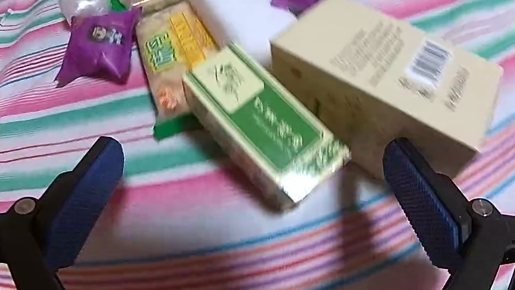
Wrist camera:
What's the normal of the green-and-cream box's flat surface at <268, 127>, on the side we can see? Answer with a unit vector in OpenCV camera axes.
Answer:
[0.06, -0.26, -0.96]
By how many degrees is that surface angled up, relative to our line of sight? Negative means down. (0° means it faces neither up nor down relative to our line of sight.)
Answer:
19
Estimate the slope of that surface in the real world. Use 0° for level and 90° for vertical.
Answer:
17 deg
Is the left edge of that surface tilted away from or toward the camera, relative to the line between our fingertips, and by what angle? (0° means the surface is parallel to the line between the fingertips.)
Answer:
toward the camera by 2 deg
